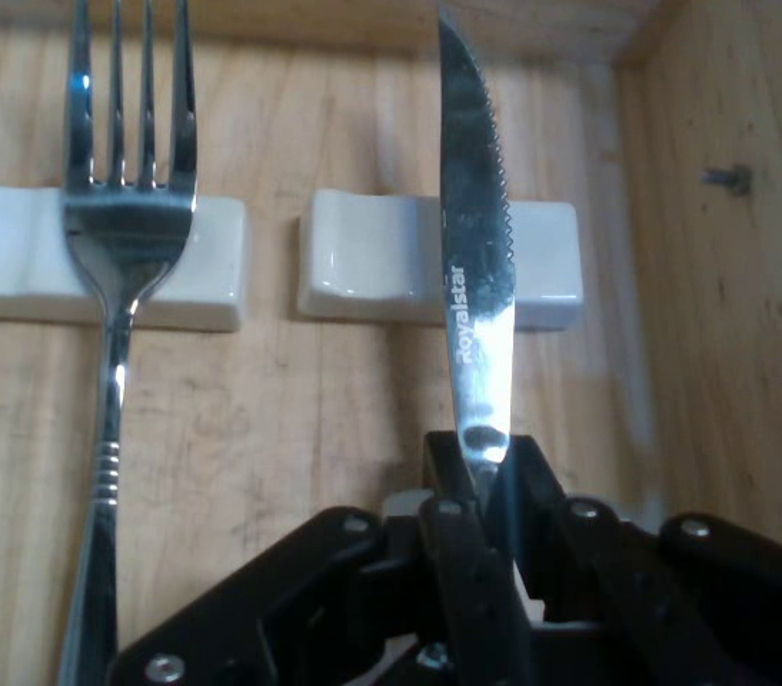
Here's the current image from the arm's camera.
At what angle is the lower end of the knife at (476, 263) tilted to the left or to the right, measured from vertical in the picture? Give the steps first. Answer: Ends: lower (491, 507); upper (462, 5)
Result: 3 degrees right
